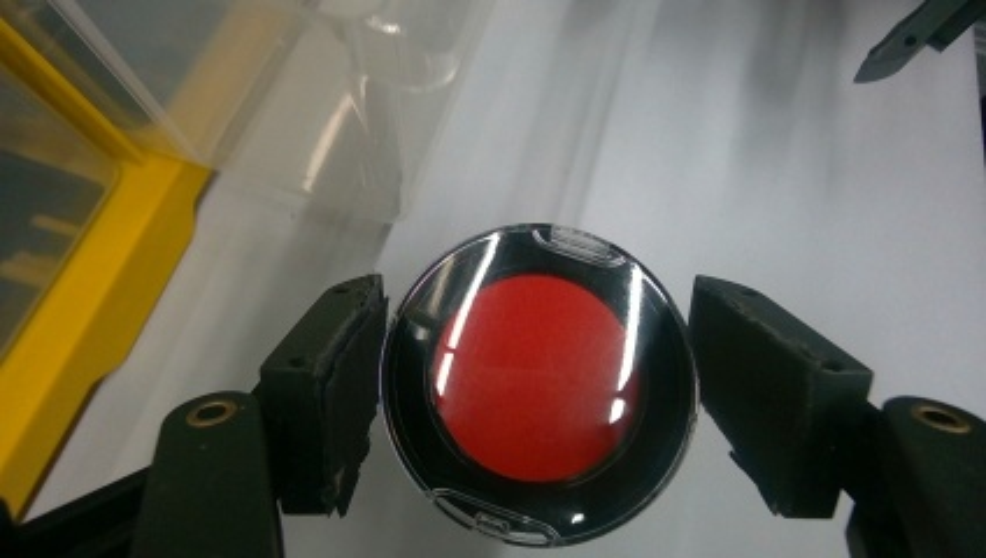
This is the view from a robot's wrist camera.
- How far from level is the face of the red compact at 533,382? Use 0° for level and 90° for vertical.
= 5°.
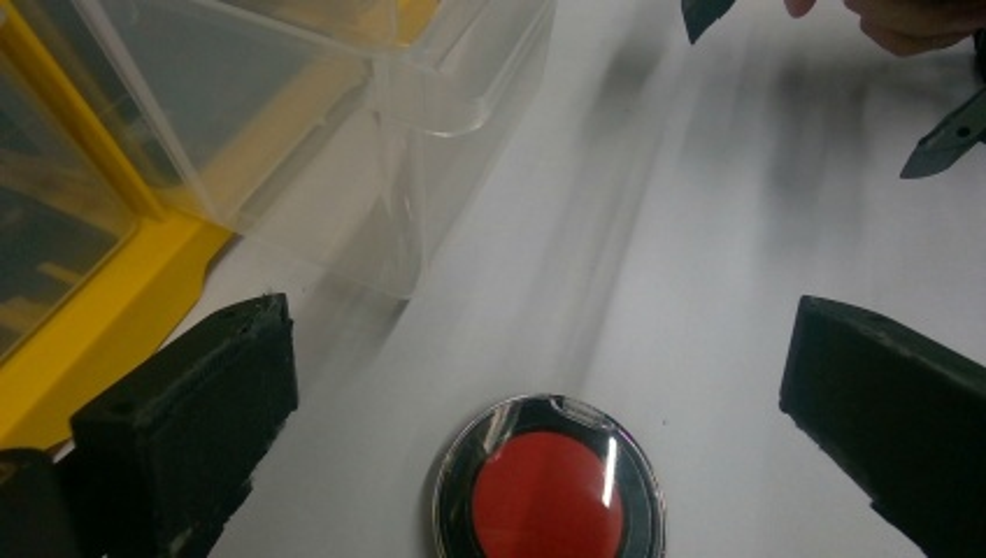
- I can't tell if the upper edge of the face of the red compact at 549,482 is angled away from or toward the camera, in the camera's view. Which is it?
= Away.
